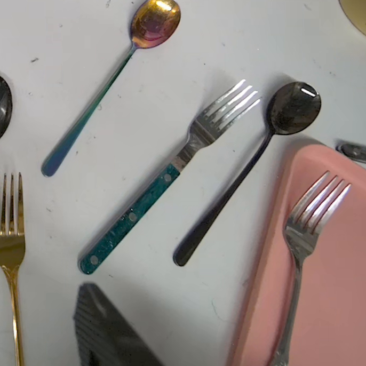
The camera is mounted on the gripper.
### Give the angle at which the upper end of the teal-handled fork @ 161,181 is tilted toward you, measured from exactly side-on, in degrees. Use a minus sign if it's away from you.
-37

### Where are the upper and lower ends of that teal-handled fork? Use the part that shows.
247,82 and 82,272

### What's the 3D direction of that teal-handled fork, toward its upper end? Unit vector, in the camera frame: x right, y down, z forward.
[0.51, -0.64, 0.58]

